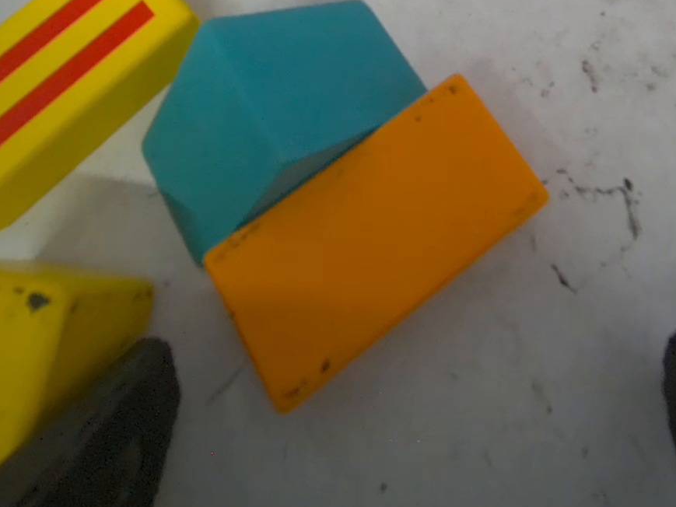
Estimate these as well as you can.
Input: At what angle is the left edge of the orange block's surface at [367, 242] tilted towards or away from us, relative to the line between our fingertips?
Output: 1 deg away
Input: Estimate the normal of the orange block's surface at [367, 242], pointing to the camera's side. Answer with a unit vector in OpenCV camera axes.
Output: x=-0.15, y=0.00, z=-0.99
